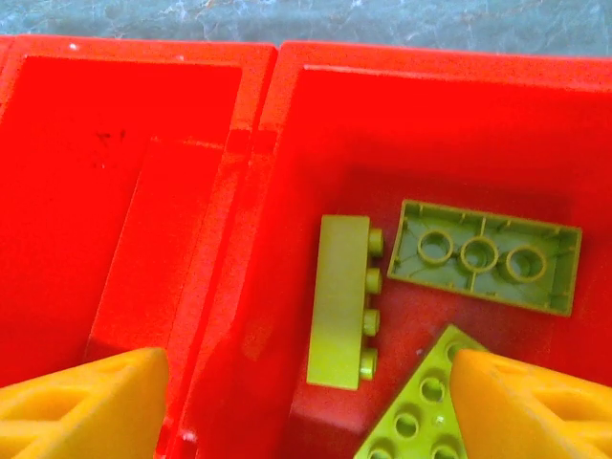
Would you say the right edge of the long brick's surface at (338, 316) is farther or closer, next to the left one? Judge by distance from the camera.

closer

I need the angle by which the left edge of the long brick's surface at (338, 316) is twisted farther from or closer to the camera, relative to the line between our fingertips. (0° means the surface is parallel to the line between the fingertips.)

15° farther from the camera

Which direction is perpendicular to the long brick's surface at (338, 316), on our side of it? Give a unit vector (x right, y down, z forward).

x=-0.26, y=-0.19, z=-0.95

